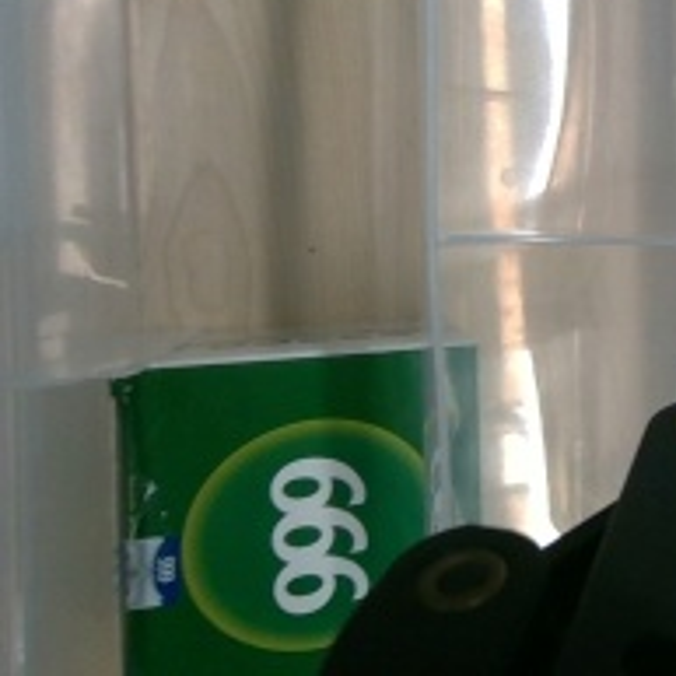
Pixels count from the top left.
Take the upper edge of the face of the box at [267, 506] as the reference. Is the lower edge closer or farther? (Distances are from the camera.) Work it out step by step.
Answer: Normal (right, down, forward): [-0.04, 0.10, -0.99]
Result: Farther.
